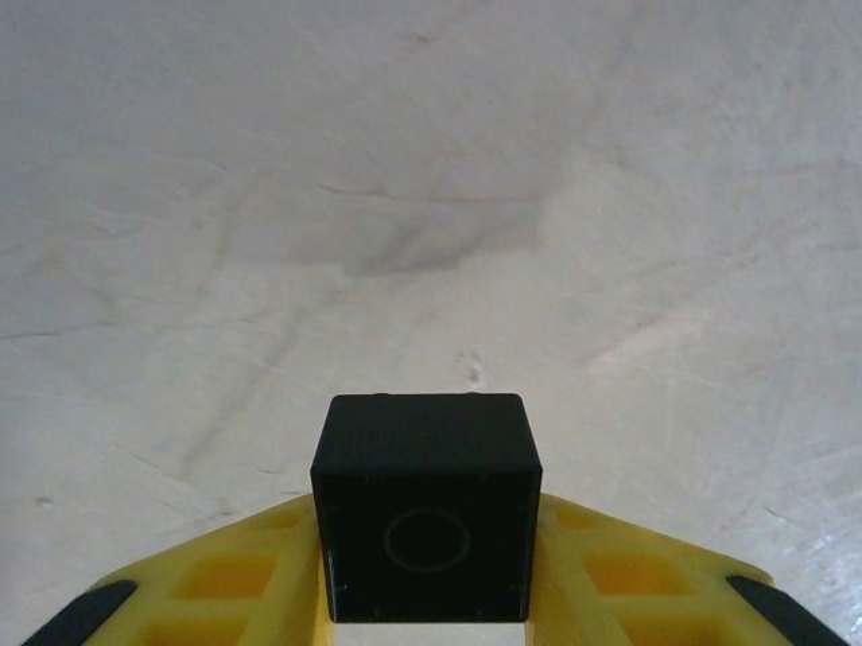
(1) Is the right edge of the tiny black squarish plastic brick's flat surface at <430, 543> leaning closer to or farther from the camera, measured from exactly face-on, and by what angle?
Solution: 0 degrees.
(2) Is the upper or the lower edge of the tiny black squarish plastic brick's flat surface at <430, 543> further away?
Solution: The lower edge.
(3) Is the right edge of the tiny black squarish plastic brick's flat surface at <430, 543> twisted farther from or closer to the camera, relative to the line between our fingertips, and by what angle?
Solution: 0 degrees.
